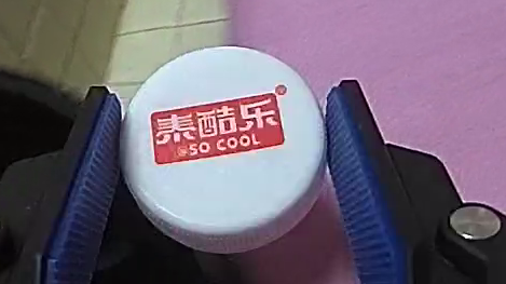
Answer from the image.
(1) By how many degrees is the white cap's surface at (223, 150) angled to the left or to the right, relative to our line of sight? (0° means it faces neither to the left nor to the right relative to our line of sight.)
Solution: 7 degrees to the left.
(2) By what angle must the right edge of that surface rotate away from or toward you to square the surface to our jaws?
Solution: Turn it 7 degrees away from me.
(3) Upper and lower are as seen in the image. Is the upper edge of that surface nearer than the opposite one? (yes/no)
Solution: No.
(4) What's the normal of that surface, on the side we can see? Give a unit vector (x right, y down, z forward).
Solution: x=-0.08, y=-0.31, z=-0.95
